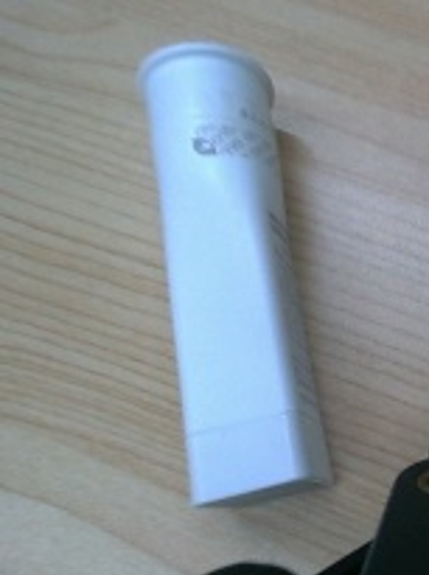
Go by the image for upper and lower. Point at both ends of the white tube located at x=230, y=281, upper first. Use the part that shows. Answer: x=198, y=42 and x=260, y=498
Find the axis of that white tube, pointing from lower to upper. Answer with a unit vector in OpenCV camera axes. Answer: (-0.09, -0.91, 0.40)
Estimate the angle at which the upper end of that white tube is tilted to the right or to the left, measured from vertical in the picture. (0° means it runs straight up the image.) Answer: 8 degrees to the left
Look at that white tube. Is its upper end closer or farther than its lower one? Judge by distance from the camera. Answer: farther
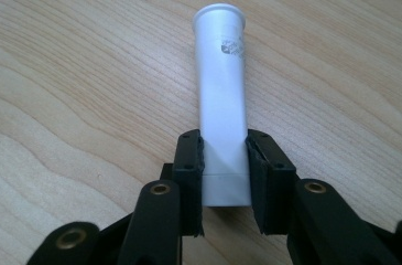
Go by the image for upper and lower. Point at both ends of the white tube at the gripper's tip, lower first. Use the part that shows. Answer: x=227, y=206 and x=217, y=3
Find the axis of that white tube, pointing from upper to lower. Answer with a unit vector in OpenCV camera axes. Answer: (0.03, 0.99, -0.16)
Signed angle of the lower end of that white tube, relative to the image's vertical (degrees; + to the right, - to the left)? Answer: 3
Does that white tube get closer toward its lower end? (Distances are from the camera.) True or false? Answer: true
